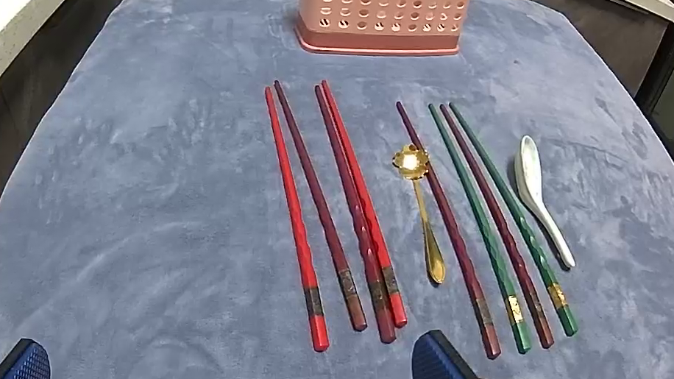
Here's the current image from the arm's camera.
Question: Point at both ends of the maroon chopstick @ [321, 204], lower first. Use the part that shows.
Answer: [361, 330] and [275, 80]

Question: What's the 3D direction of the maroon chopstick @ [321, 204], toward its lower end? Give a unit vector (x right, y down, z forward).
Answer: [0.29, 0.74, -0.61]

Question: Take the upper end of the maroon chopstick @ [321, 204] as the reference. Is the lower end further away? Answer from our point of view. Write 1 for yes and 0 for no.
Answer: 0

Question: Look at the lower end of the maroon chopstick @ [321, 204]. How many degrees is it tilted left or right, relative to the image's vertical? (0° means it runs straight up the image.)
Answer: Right by 19 degrees.

